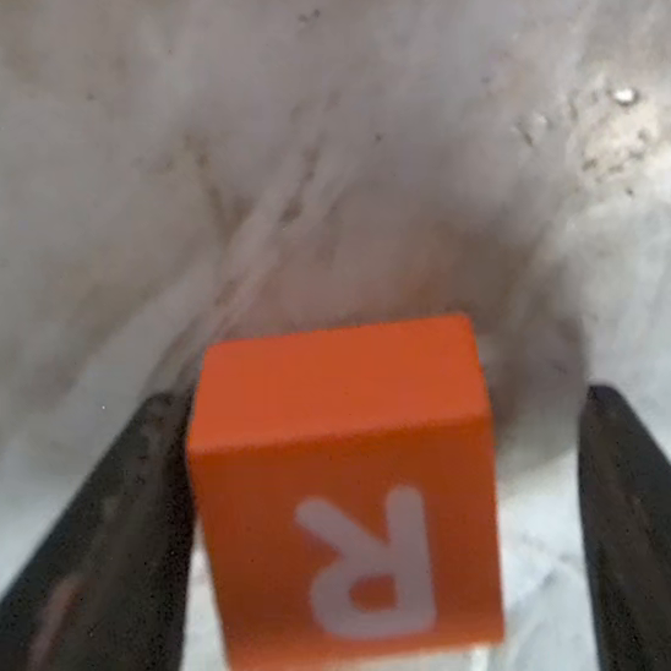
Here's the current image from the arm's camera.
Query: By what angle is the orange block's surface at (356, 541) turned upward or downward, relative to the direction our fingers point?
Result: Upward by 16°.
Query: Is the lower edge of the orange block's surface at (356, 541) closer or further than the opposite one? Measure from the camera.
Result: Further.
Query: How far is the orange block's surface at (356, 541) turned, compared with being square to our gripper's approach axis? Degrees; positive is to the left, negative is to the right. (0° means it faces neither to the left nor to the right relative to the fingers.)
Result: -4
